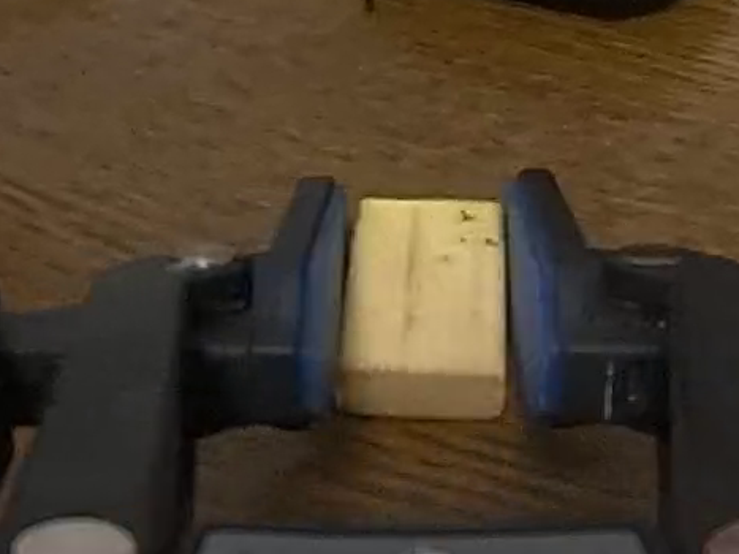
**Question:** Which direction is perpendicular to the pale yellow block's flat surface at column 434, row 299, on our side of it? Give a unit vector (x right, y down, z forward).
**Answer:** (0.01, -0.50, -0.86)

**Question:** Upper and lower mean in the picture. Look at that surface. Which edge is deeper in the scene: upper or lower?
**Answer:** upper

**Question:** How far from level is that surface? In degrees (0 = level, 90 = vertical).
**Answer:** 11°

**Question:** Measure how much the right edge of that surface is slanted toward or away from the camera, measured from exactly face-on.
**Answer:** away by 3°

